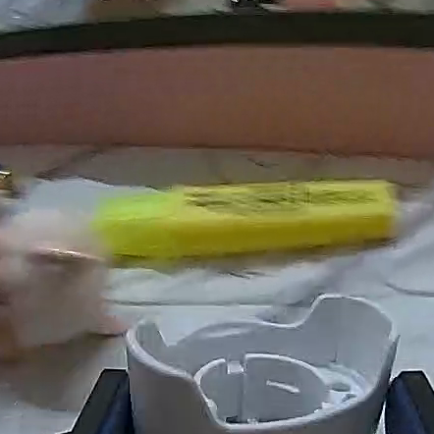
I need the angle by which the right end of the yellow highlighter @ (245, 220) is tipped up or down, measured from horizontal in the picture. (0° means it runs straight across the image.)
3° up
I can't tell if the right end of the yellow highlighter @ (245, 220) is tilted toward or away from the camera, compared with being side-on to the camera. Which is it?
toward
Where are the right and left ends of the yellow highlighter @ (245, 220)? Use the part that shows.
(397, 211) and (93, 229)
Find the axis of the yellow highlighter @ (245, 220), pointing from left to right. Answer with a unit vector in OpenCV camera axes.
[0.98, -0.06, -0.20]
